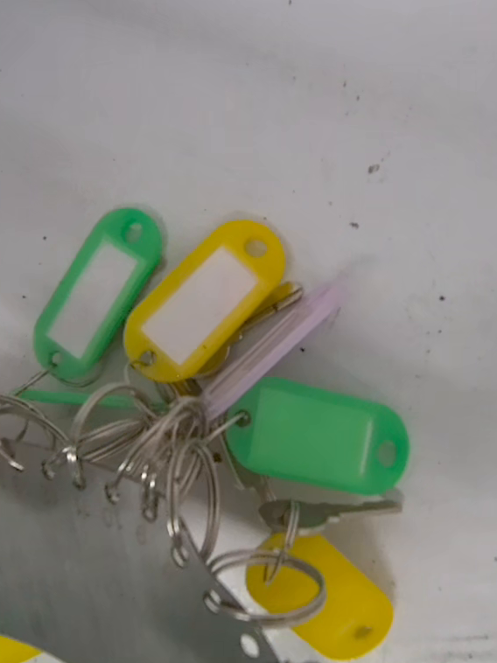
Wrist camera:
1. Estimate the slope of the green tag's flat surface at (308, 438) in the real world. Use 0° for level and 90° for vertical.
9 degrees.
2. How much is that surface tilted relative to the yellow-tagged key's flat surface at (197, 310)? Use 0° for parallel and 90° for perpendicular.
6 degrees.
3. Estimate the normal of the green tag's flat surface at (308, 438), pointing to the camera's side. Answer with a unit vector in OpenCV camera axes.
x=-0.19, y=-0.10, z=-0.98
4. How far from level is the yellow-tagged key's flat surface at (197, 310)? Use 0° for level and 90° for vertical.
15 degrees.
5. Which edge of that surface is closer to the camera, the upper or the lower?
The lower edge.
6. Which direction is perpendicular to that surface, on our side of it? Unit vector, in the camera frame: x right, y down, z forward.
x=-0.10, y=-0.17, z=-0.98
